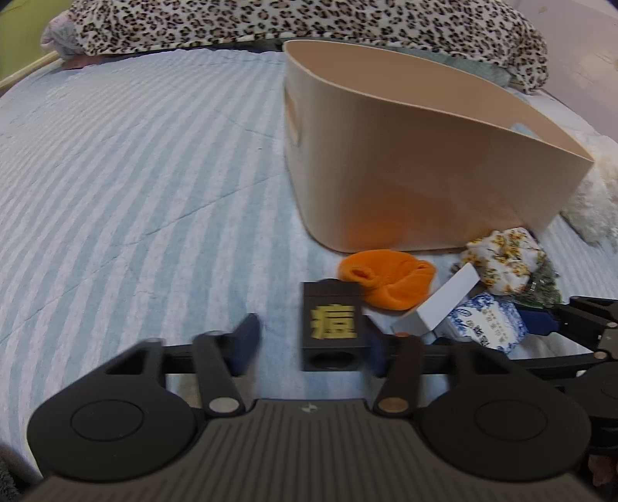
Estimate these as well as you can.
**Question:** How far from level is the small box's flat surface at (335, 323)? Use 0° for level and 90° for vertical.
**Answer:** 15 deg

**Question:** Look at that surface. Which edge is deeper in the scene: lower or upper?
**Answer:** The upper edge

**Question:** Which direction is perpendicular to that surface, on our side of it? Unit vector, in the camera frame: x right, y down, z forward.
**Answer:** [-0.07, -0.74, -0.67]

